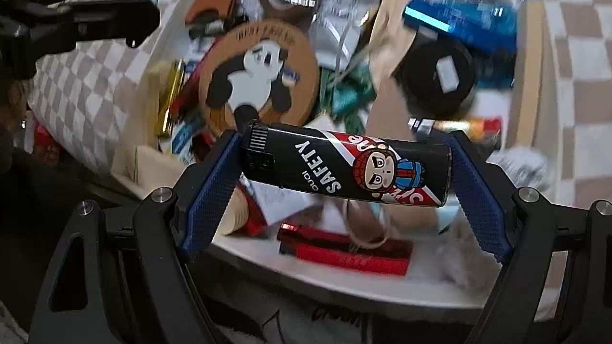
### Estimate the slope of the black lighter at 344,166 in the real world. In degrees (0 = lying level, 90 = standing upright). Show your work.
Ends: right 449,178; left 240,144
Axis, left to right (right, down, forward): x=0.96, y=0.19, z=-0.20
Up: x=-0.33, y=-0.13, z=-0.93
Result: 9 deg.

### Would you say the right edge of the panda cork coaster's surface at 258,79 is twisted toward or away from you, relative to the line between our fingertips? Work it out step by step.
Normal (right, down, forward): x=-0.28, y=0.00, z=-0.96
Line between the fingertips: x=0.99, y=0.03, z=-0.13
Result: Toward.

